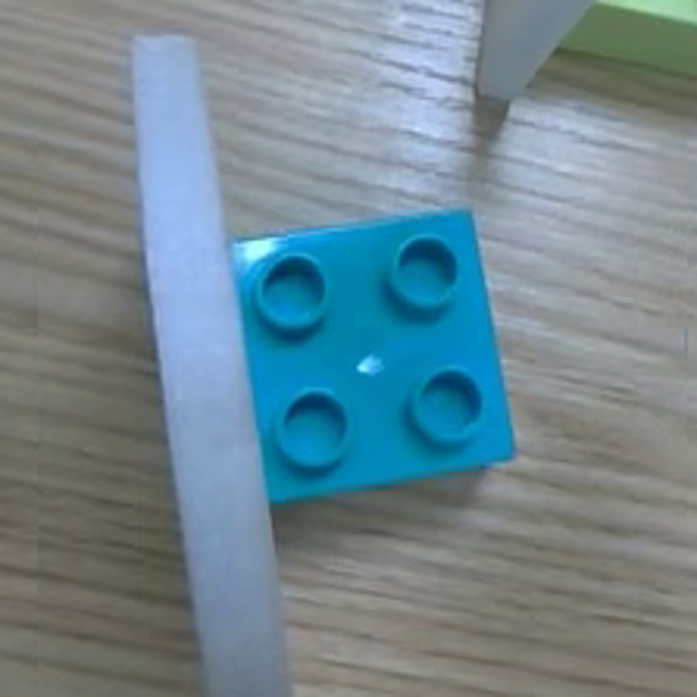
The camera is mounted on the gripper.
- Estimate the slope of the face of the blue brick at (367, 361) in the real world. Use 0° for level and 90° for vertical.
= 12°
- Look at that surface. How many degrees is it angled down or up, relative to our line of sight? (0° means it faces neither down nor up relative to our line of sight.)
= Down by 6°
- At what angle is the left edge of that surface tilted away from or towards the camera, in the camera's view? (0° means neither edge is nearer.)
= Towards the camera by 7°
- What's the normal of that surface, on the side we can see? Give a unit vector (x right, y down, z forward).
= (0.11, 0.10, -0.99)
